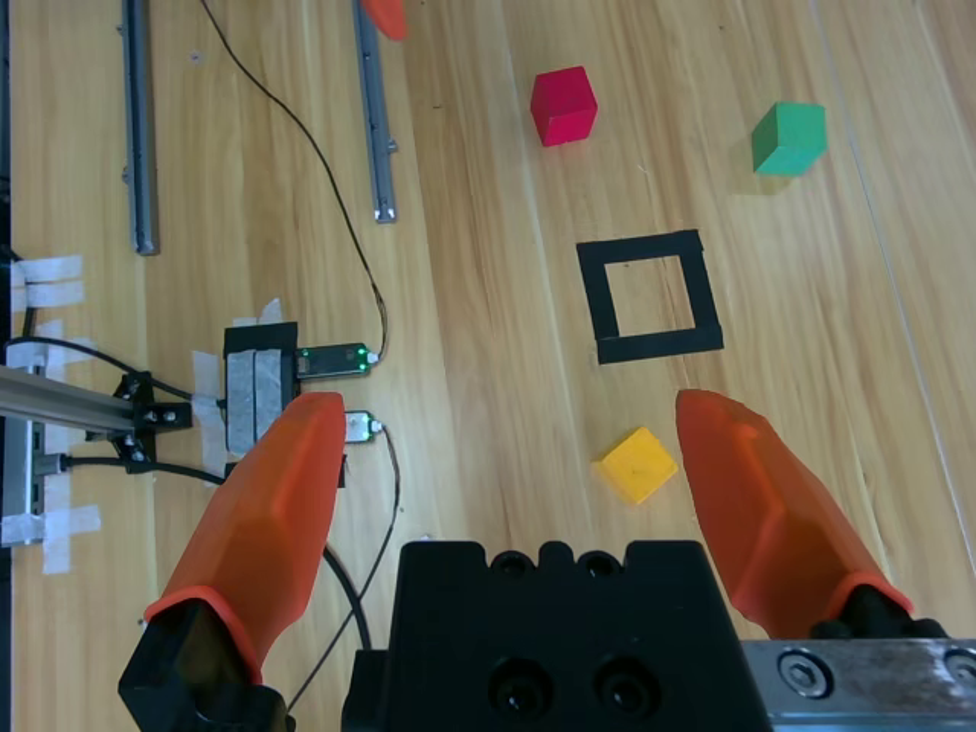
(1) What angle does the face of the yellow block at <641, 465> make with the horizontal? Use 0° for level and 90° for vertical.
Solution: 1 degree
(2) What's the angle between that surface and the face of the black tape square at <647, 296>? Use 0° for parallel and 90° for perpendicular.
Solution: 1 degree
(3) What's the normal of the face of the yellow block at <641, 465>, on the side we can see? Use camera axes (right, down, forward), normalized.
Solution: [0.03, -0.19, -0.98]
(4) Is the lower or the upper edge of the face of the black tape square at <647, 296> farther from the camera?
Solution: Upper
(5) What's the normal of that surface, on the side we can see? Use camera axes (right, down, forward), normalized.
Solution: [0.04, -0.21, -0.98]
